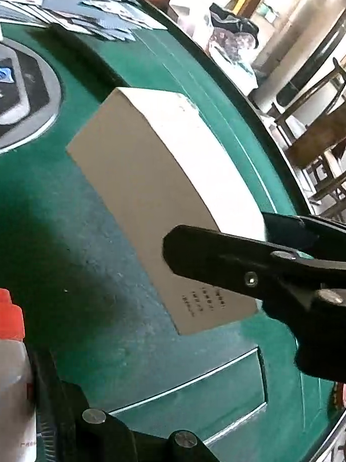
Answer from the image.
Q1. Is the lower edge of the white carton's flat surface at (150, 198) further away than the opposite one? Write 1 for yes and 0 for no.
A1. 1

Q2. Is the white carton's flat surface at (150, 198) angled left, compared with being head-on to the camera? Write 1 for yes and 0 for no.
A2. 1

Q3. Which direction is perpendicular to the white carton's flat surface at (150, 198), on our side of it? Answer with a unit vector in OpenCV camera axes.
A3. [-0.44, 0.30, -0.85]

